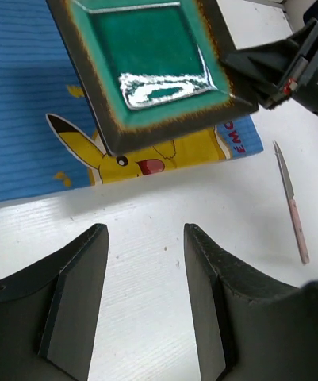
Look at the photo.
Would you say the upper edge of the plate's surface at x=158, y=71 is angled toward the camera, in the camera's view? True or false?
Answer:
False.
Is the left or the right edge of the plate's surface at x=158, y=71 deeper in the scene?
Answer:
Right.
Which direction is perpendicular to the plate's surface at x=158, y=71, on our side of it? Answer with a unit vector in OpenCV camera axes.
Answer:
[0.37, -0.19, -0.91]
